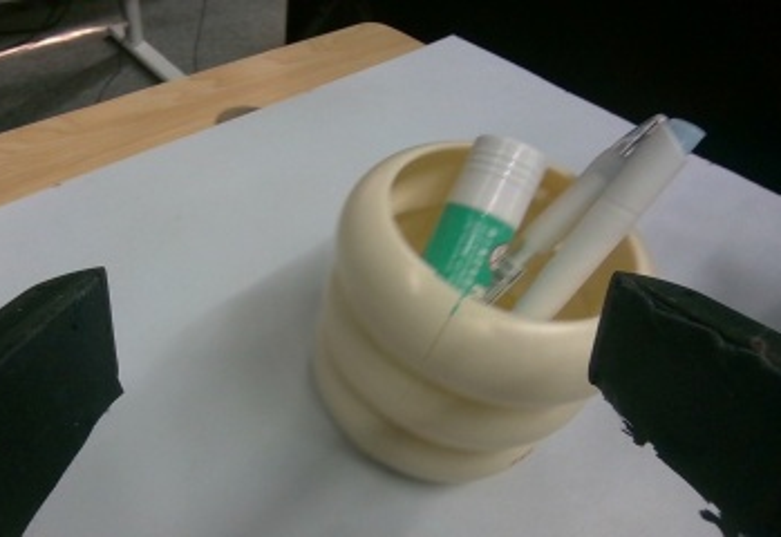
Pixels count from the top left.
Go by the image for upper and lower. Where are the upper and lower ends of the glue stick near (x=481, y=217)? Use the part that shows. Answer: (x=515, y=140) and (x=448, y=289)
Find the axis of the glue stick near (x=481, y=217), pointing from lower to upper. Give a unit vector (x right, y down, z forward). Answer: (0.40, -0.92, 0.02)
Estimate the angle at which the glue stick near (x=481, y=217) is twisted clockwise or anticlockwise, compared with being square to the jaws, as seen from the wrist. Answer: clockwise by 24°
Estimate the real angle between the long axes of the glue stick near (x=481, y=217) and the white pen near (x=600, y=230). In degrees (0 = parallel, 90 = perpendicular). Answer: 15°
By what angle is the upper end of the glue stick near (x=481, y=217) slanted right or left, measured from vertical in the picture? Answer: right by 24°
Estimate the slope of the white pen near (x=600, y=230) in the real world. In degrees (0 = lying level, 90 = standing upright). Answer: 49°
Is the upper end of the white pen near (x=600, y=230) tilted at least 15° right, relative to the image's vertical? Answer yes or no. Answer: yes
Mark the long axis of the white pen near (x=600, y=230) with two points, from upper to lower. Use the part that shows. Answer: (x=688, y=123) and (x=526, y=319)
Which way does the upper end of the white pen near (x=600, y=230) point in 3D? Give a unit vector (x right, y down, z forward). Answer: (0.58, -0.81, -0.13)
